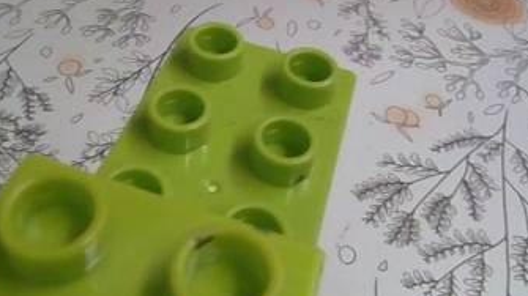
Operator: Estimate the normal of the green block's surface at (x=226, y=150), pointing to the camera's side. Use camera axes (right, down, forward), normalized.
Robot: x=0.13, y=-0.61, z=-0.78
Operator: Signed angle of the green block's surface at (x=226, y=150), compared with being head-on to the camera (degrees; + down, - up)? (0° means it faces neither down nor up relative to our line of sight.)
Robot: -38
